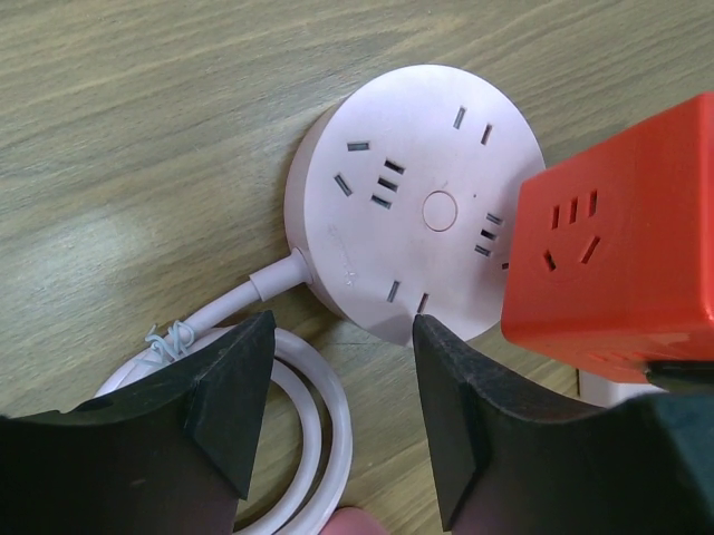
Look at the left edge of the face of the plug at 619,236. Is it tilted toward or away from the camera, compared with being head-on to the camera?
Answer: away from the camera
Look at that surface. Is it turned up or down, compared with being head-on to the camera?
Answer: up
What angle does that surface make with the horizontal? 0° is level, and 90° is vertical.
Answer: 89°
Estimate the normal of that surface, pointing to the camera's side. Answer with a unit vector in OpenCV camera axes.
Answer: [-0.88, -0.32, -0.36]
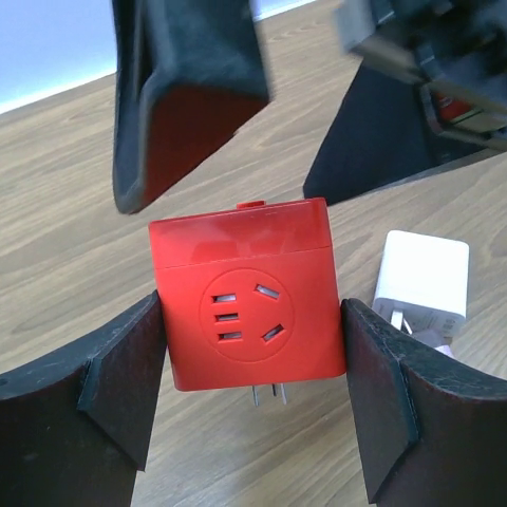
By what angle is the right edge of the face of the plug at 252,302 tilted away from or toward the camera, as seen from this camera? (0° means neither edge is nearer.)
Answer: toward the camera by 8°
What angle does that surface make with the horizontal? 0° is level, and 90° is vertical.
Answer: 46°
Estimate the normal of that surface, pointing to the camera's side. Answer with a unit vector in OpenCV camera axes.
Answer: [-0.14, 0.14, -0.98]
